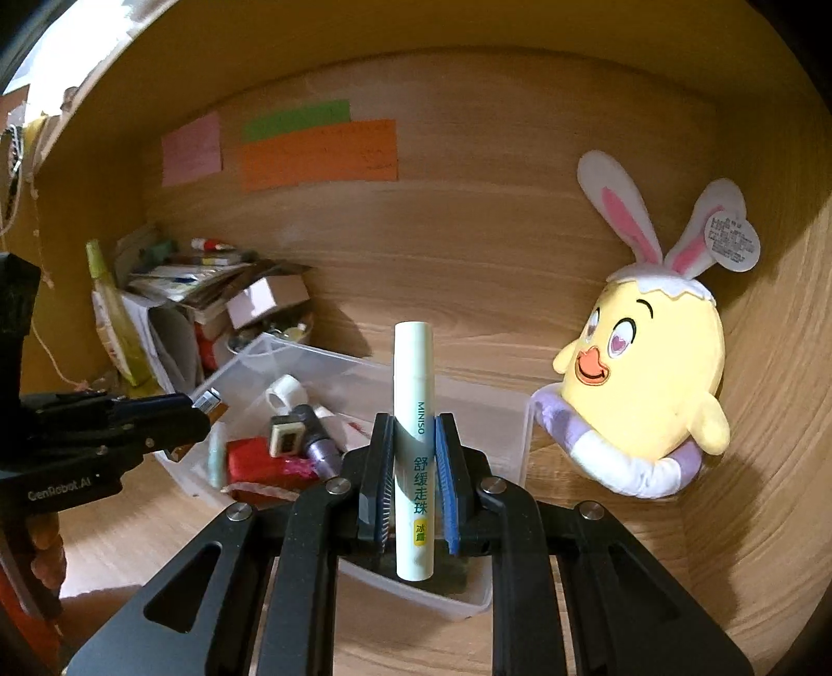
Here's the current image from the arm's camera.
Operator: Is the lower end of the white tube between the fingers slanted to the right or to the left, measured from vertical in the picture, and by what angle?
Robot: 1° right
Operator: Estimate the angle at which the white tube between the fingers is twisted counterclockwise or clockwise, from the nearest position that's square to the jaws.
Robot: 1° CCW
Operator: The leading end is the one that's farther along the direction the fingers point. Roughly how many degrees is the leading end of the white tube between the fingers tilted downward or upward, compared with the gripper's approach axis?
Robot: 60° up
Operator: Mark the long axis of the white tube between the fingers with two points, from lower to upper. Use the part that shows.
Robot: [416, 581] and [413, 322]
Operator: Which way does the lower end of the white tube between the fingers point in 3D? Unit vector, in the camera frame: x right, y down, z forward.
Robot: x=0.02, y=0.96, z=-0.28
